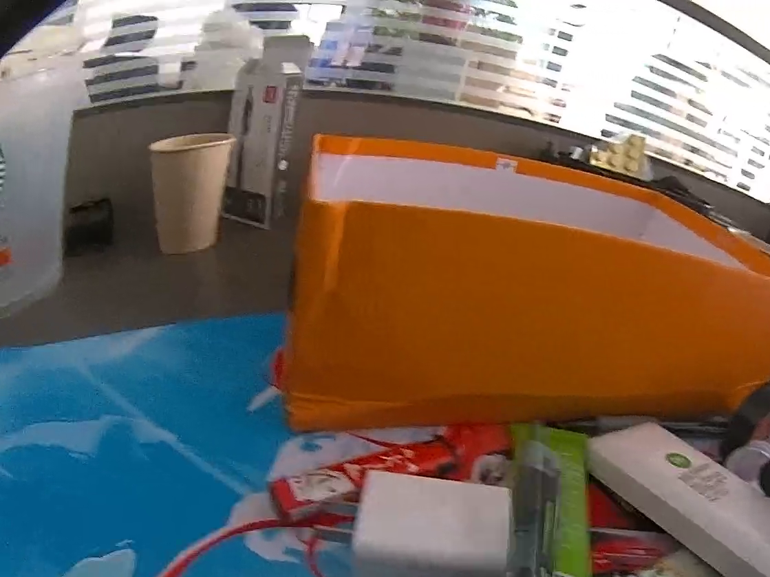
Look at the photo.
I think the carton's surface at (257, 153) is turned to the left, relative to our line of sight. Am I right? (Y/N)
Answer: Y
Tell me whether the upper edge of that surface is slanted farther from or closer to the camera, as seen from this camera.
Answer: Closer
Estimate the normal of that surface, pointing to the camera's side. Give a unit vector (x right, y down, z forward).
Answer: (-0.56, 0.30, -0.77)
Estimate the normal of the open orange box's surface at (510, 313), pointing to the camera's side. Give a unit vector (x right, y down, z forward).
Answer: (0.12, 0.40, -0.91)
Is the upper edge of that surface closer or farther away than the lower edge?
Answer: Closer
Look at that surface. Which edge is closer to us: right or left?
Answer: Left
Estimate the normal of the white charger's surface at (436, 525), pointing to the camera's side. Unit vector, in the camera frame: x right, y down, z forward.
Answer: (0.08, -0.91, -0.42)
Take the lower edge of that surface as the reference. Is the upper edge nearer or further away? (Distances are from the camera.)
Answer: Further away
